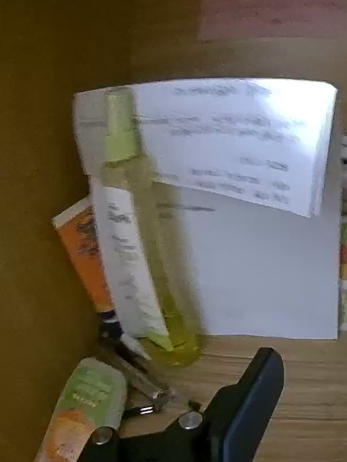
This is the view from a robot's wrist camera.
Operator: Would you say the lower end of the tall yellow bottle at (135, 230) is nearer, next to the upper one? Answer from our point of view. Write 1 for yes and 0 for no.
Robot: 0
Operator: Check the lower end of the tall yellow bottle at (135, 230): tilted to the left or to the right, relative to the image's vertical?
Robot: right
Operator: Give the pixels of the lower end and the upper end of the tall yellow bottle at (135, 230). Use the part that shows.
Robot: (181, 366) and (117, 88)
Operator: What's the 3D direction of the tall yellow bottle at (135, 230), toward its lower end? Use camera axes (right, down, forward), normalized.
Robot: [0.21, 0.92, 0.34]
